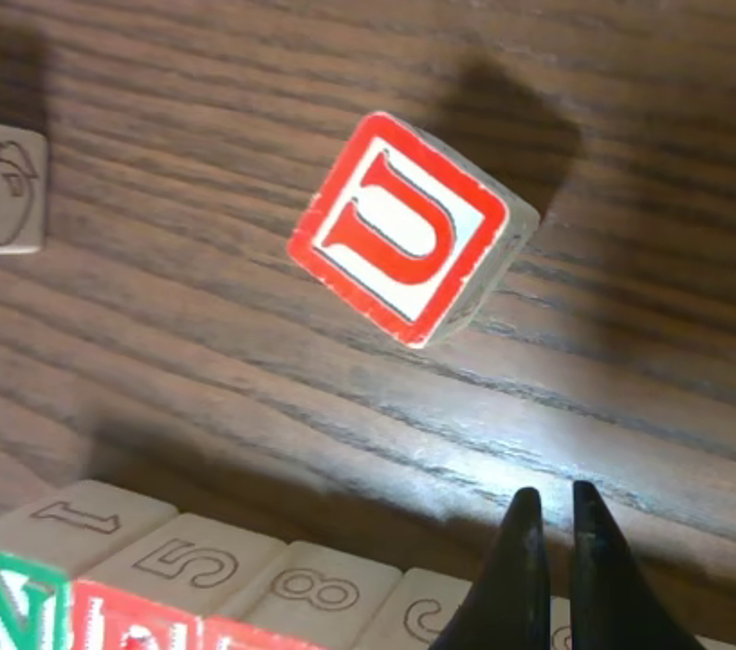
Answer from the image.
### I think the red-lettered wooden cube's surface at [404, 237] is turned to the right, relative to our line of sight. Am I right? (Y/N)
N

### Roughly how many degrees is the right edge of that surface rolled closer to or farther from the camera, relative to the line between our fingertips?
closer by 8°

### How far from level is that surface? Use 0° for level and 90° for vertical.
1°

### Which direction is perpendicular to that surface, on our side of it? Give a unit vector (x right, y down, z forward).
x=-0.42, y=0.14, z=-0.90

